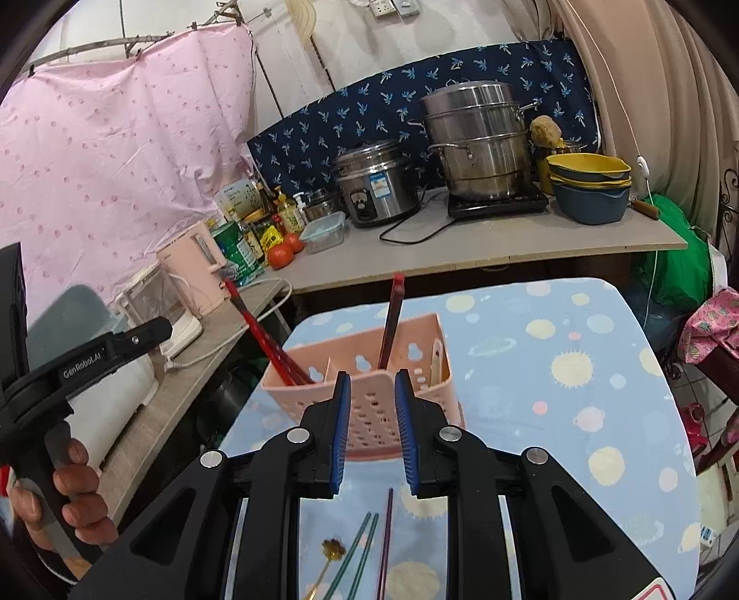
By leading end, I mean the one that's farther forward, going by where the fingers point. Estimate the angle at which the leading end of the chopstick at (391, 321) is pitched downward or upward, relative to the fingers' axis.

70° down

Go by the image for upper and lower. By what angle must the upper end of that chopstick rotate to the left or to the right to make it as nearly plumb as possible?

turn it 26° left

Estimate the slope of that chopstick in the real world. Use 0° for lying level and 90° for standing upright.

63°

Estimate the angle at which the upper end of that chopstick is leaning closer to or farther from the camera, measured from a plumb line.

7° closer

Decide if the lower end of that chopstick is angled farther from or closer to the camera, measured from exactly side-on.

farther

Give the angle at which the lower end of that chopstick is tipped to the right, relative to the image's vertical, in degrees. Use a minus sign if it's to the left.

-12

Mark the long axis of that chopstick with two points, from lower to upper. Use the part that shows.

(381, 370) and (401, 273)

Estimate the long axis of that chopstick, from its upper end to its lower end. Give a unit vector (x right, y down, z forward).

x=-0.12, y=0.83, z=0.54

